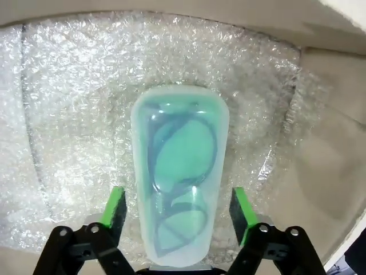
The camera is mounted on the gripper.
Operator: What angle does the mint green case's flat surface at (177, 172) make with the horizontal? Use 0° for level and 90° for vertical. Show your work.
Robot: Normal (right, down, forward): x=0.08, y=0.32, z=-0.94
Up: x=0.07, y=0.39, z=-0.92
Result: 4 deg
